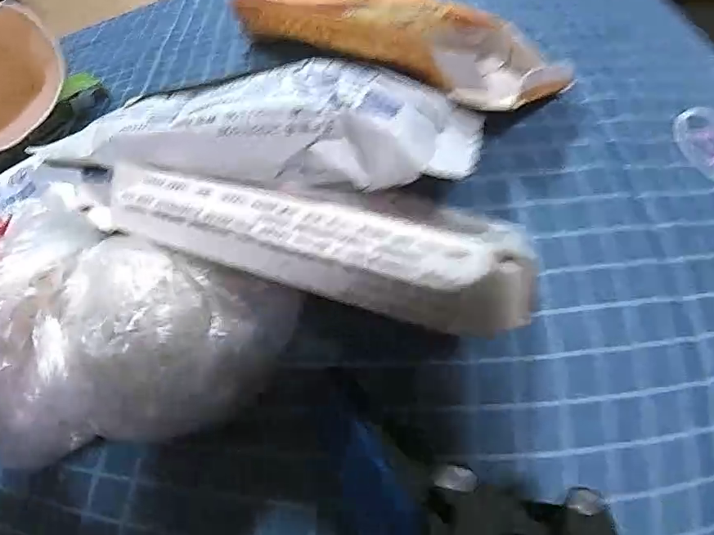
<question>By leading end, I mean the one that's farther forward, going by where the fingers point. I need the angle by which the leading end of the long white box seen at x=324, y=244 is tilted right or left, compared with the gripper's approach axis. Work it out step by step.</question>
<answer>Ends: left x=107, y=192; right x=535, y=302
Axis, right to left (right, down, forward): (-0.91, -0.24, 0.33)
Fingers: (-0.39, -0.29, 0.88)
Result: Left by 45°</answer>
